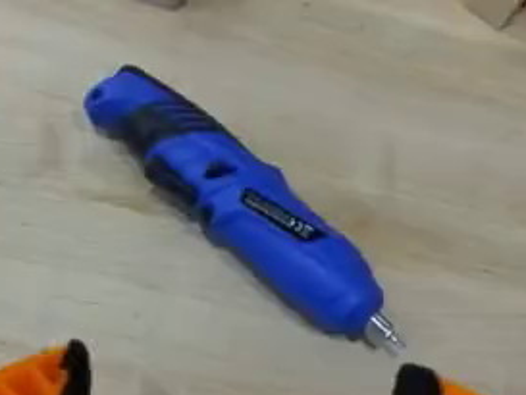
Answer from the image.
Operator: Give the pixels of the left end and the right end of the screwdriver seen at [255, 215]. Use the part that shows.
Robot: [106, 70] and [396, 353]
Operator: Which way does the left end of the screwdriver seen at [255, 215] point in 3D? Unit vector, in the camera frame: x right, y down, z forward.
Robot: [-0.70, -0.67, 0.25]
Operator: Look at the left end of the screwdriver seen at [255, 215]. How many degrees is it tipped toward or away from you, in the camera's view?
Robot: away by 15°
